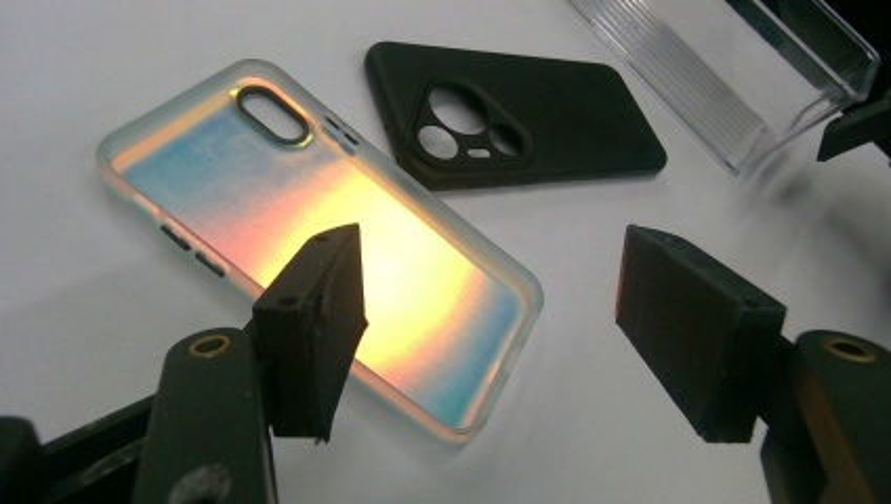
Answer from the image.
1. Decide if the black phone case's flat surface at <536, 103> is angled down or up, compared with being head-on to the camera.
Up.
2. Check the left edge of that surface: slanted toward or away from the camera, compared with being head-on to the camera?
Toward the camera.
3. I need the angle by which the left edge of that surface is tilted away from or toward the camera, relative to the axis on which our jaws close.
23° toward the camera.
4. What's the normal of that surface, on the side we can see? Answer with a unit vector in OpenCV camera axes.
x=0.39, y=-0.45, z=-0.80
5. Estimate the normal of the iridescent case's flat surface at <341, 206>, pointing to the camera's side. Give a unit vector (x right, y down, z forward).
x=0.39, y=-0.43, z=-0.81
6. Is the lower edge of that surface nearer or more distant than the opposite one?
Nearer.
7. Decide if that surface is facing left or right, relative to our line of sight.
Right.
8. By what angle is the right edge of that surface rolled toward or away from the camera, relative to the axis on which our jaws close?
23° away from the camera.
